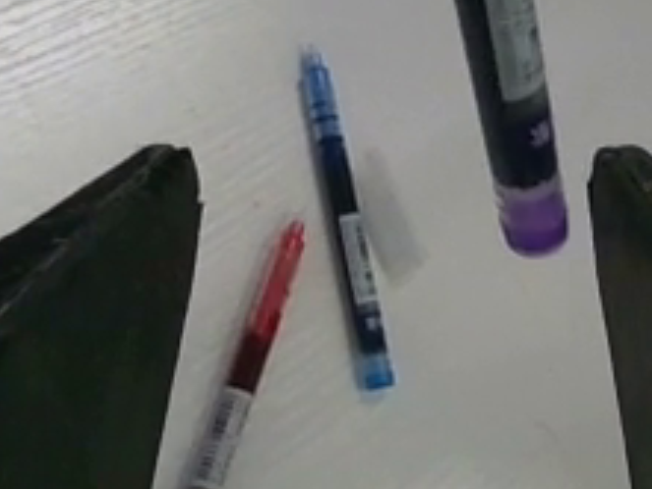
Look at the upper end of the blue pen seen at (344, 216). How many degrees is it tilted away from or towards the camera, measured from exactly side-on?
Away by 8 degrees.

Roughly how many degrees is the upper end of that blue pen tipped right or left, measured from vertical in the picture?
Left by 12 degrees.

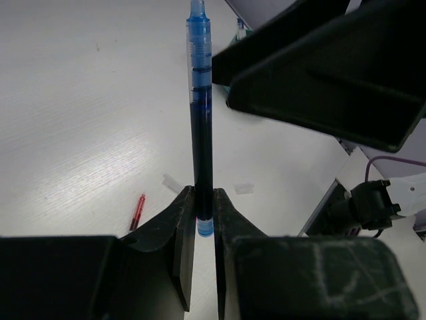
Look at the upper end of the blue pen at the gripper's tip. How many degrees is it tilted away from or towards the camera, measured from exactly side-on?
Towards by 28 degrees.

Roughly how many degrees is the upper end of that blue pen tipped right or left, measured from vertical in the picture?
Left by 1 degree.

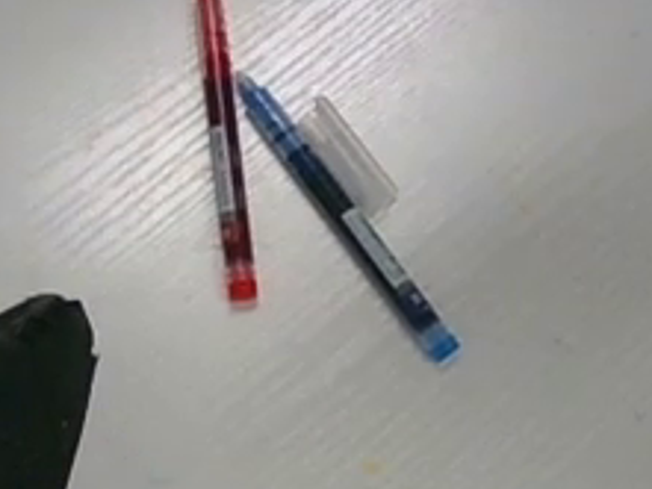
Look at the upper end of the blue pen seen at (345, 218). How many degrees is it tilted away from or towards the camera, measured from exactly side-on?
Away by 11 degrees.

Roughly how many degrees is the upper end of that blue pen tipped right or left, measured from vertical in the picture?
Left by 37 degrees.

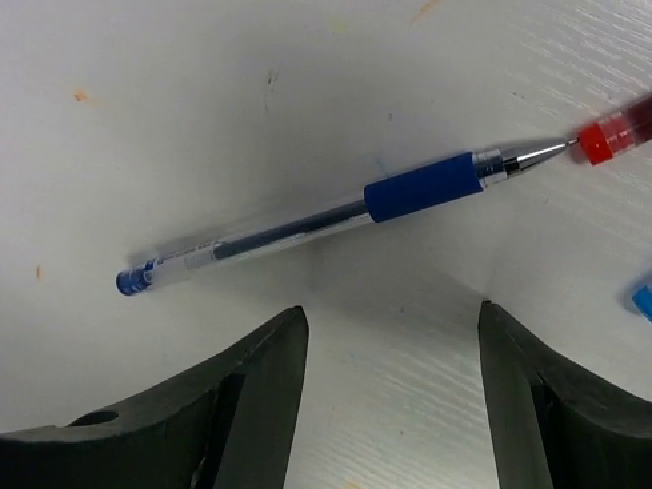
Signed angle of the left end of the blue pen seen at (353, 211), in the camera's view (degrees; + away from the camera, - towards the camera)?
27

